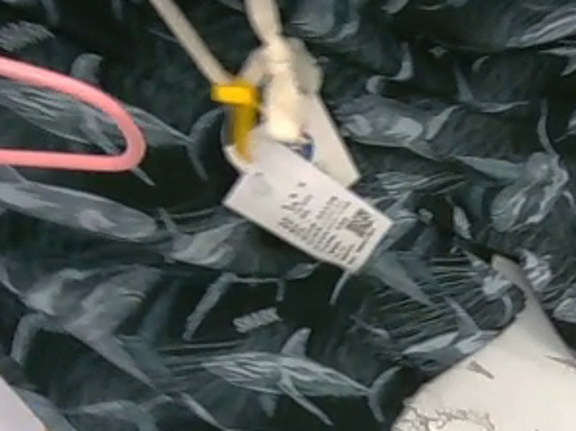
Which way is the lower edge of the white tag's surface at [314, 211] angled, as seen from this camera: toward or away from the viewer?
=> Away.
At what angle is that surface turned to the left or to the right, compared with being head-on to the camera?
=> 22° right.
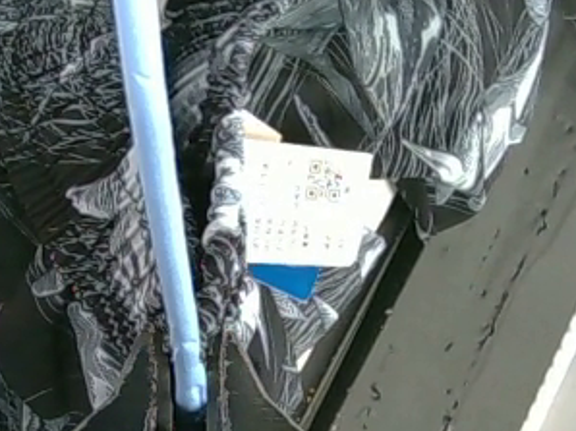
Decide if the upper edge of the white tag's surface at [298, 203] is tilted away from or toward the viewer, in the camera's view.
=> Toward.
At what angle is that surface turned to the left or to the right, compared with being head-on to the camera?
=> 35° right.
